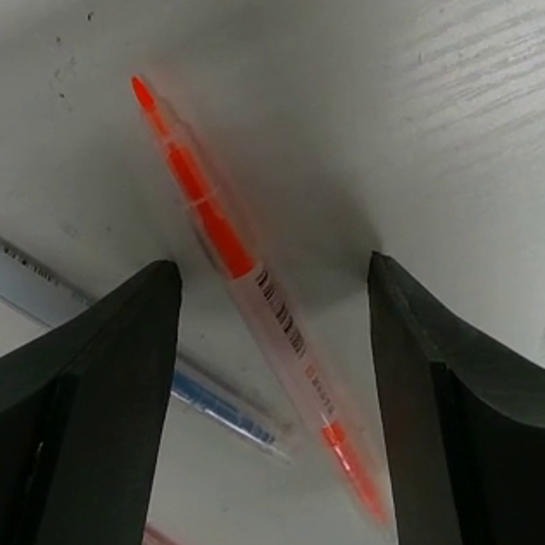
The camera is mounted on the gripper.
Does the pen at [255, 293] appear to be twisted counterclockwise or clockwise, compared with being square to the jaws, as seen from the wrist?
counterclockwise

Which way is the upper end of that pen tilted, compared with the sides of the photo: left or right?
left

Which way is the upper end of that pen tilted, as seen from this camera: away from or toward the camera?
toward the camera

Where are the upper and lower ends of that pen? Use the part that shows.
[134, 77] and [386, 525]

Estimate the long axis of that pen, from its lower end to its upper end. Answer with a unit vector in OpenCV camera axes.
(-0.40, -0.75, -0.53)

